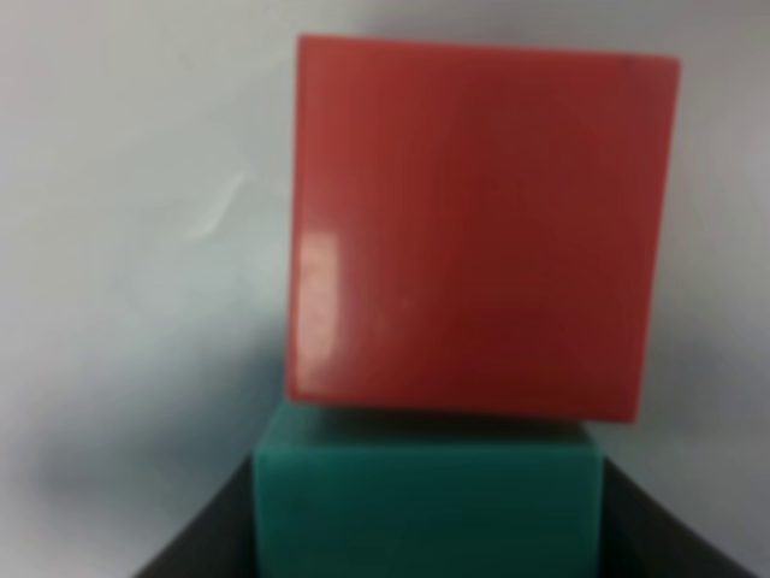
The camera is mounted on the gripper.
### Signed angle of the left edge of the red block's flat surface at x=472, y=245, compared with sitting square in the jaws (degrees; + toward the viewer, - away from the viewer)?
-4

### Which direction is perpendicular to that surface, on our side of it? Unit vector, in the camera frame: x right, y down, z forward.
x=-0.04, y=0.17, z=-0.98

